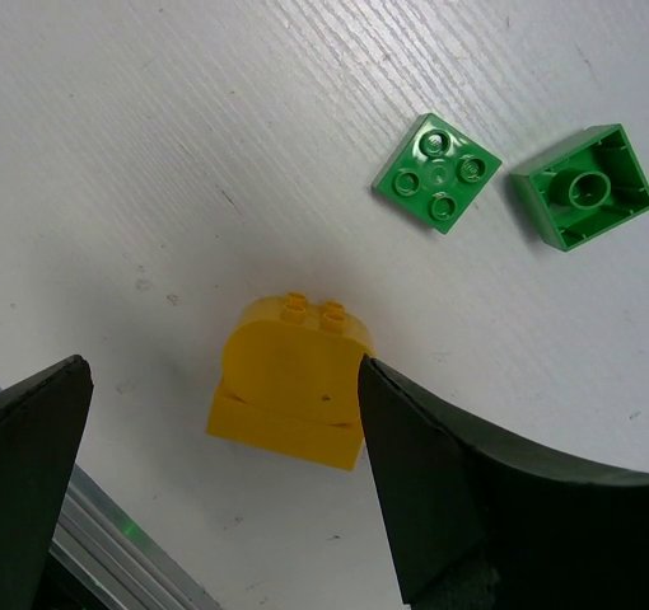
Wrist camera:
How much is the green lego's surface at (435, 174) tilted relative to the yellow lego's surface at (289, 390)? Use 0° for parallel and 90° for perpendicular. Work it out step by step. Normal (right, down, forward): [-0.02, 0.29, -0.96]
Other normal: [0.01, 0.29, -0.96]
Result: 1 degree.
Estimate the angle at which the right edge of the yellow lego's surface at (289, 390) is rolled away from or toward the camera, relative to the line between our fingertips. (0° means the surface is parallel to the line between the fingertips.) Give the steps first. Normal (right, down, forward): [0.01, 0.29, -0.96]
Line between the fingertips: [0.99, 0.01, 0.16]
Result: 8 degrees toward.
